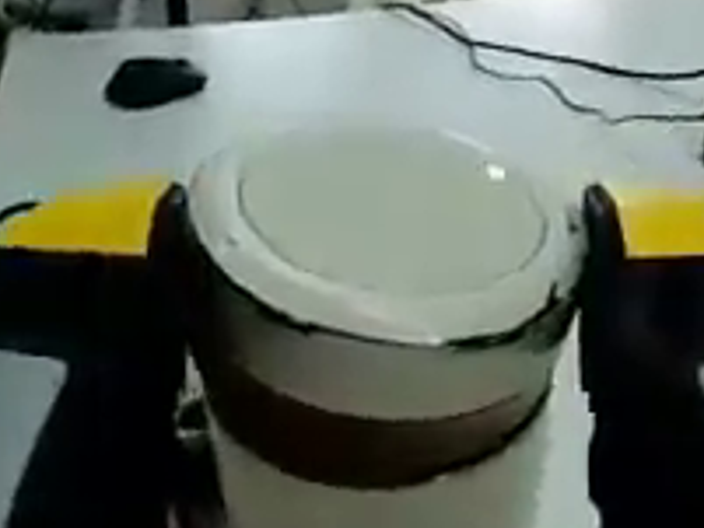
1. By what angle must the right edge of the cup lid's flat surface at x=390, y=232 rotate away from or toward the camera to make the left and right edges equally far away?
turn it toward the camera by 8 deg
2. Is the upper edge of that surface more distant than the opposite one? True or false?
true
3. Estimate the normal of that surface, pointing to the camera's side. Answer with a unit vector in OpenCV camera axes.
x=0.07, y=-0.67, z=-0.74
